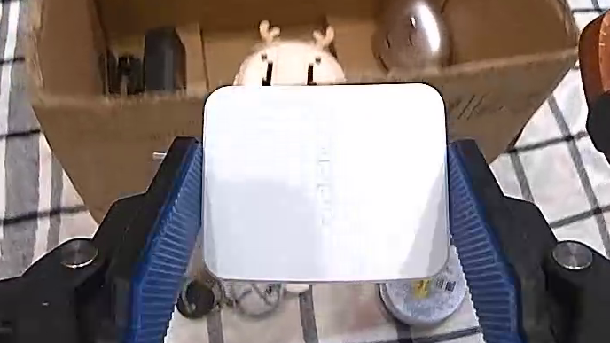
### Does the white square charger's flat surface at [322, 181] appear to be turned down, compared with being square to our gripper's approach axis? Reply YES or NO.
NO

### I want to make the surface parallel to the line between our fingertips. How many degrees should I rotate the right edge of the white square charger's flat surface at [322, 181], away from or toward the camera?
Turn it 1 deg away from the camera.

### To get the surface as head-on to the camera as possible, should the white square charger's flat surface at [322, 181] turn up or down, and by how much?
Turn it 6 deg up.

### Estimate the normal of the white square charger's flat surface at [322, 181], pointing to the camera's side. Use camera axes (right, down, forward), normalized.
[-0.03, 0.08, -1.00]

